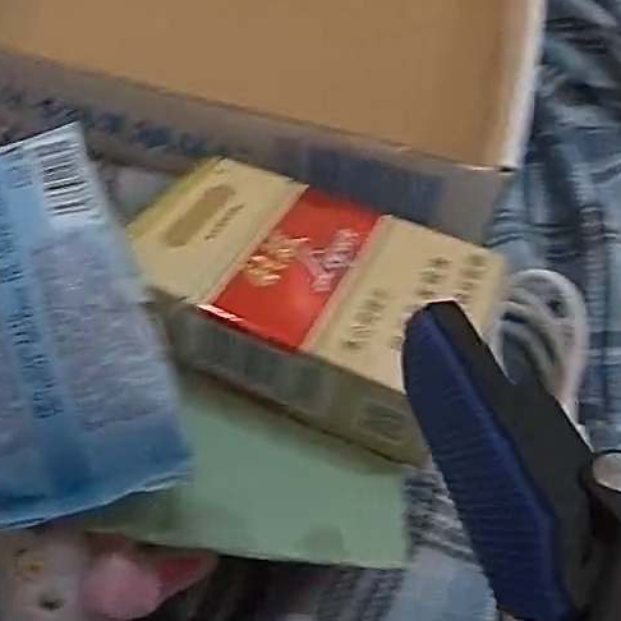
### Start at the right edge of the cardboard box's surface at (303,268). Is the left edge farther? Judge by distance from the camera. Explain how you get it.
Normal (right, down, forward): x=0.16, y=-0.69, z=-0.71
Result: No.

